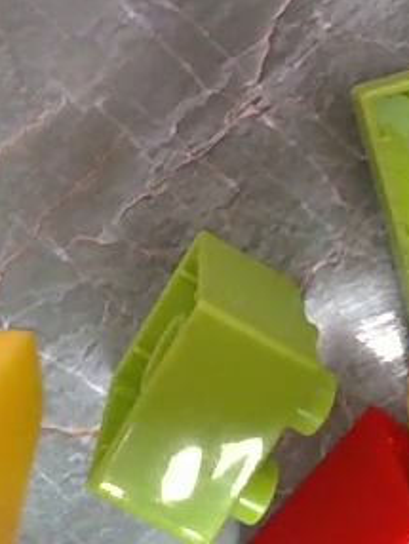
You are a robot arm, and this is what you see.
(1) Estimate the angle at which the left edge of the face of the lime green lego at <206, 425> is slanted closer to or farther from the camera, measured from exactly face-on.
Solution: Farther from the camera by 1°
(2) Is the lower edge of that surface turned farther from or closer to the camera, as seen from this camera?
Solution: Farther from the camera
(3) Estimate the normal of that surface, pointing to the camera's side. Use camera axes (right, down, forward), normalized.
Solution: x=-0.02, y=0.35, z=-0.94
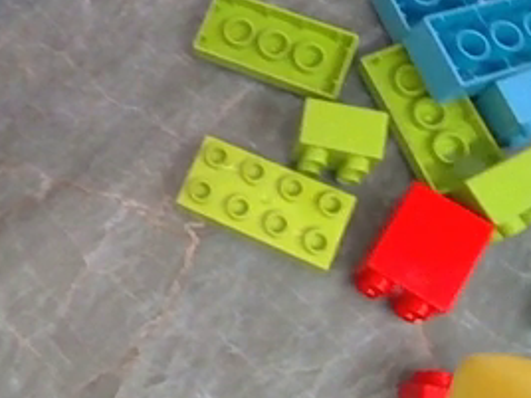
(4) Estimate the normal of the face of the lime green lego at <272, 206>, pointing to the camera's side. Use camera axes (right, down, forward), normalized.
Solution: x=0.10, y=-0.20, z=-0.97
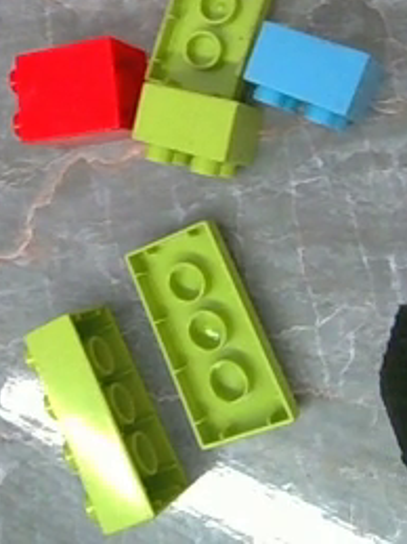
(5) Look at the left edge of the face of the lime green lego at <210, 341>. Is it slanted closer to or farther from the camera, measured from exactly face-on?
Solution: Farther from the camera
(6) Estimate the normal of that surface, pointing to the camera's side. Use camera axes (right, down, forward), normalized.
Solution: x=-0.29, y=0.05, z=-0.95
